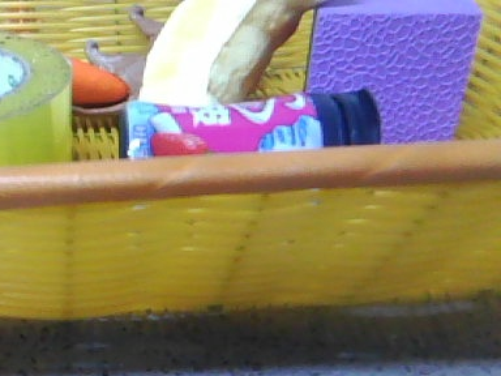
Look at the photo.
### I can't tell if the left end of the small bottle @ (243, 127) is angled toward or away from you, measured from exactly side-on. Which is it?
Toward

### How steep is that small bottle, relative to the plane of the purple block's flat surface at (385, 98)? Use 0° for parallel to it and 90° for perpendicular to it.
15°

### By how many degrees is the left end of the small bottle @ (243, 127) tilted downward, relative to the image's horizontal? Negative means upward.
4

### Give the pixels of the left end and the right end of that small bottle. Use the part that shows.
(119, 136) and (381, 117)

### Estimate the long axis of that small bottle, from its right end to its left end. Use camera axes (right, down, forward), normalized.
x=-0.98, y=0.04, z=-0.21

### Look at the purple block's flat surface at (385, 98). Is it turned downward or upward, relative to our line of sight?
Down

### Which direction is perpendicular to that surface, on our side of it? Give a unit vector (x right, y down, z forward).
x=-0.05, y=0.42, z=-0.91

